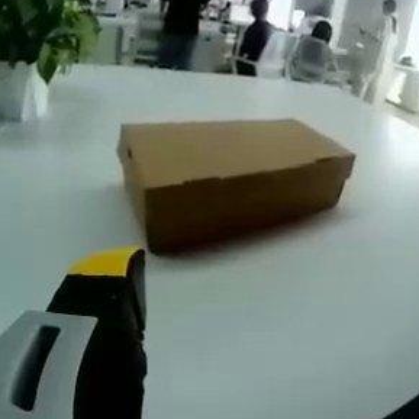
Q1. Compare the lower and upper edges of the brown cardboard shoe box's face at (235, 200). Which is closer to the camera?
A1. upper

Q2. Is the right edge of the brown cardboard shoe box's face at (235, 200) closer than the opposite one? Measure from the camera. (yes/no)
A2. no

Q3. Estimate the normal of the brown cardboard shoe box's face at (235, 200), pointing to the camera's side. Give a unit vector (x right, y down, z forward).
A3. [0.40, 0.60, -0.69]

